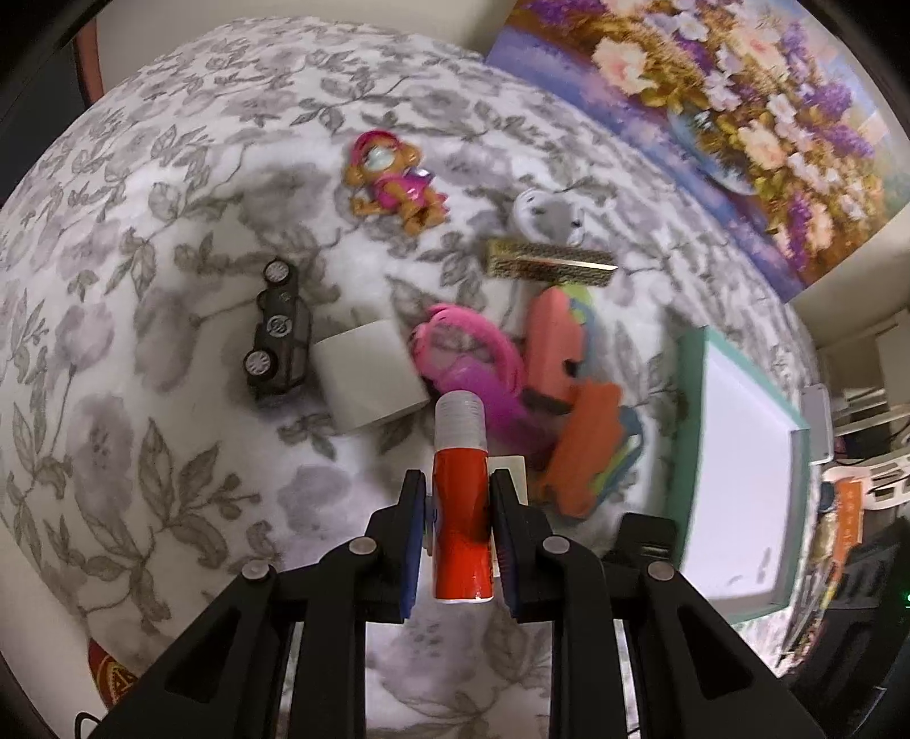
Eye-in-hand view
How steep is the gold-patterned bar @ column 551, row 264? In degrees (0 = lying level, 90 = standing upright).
14°
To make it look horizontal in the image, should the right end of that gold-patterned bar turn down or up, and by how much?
Turn it 7° up
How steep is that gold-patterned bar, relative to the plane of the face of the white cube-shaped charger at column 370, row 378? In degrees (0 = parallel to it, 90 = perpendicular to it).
13°
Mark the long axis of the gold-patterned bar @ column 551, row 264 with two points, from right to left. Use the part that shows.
column 617, row 273 and column 485, row 258
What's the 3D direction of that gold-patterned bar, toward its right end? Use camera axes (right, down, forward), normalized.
[1.00, 0.04, 0.02]
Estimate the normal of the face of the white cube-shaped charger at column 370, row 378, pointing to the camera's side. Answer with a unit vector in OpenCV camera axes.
[0.26, -0.29, -0.92]
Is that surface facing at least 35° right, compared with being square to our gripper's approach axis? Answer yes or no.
No
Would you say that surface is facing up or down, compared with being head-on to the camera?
Up
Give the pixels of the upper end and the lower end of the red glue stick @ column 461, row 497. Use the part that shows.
column 458, row 390 and column 463, row 602
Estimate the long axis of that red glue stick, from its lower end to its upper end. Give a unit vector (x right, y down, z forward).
[-0.02, -0.86, 0.52]
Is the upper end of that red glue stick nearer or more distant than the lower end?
More distant
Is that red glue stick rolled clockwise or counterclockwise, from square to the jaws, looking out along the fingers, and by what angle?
1° counterclockwise
